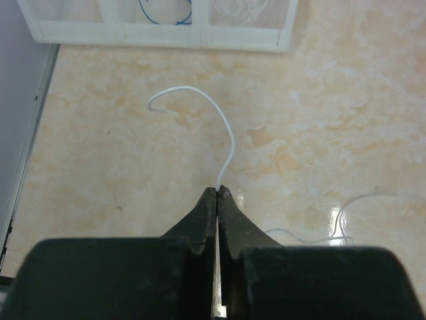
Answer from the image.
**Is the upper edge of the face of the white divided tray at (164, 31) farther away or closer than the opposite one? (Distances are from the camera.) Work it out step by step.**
Normal (right, down, forward): (-0.08, 0.70, -0.71)
Result: Closer

